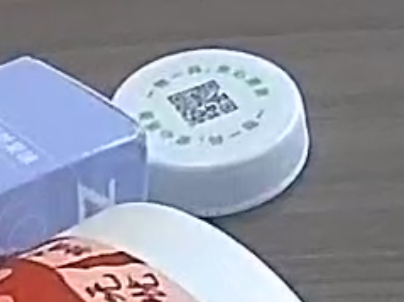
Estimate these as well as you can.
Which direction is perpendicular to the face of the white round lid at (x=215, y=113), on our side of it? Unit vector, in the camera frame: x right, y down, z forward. [-0.09, -0.74, -0.67]
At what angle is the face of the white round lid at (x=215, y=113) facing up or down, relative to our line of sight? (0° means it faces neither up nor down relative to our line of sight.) 50 deg up
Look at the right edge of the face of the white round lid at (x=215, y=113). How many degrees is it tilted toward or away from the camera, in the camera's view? 7 deg toward
